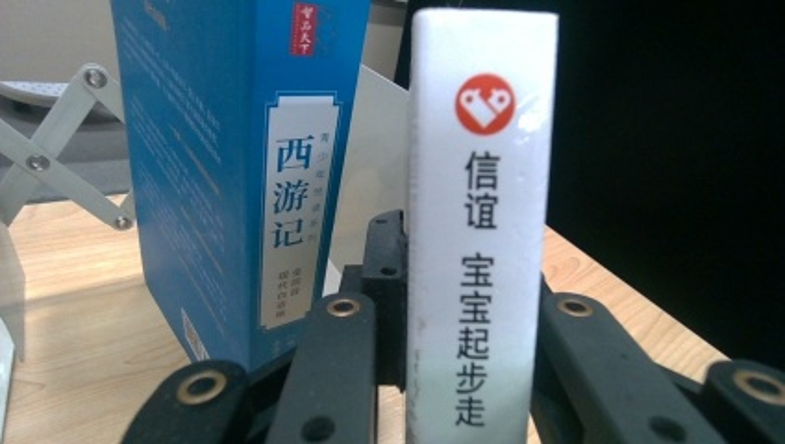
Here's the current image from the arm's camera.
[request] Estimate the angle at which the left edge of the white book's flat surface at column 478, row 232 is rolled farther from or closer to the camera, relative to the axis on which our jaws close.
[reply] 2° farther
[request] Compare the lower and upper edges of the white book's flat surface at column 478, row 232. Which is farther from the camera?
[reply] lower
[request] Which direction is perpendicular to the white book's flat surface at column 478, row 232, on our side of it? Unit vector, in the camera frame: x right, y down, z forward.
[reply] (-0.04, 0.21, -0.98)
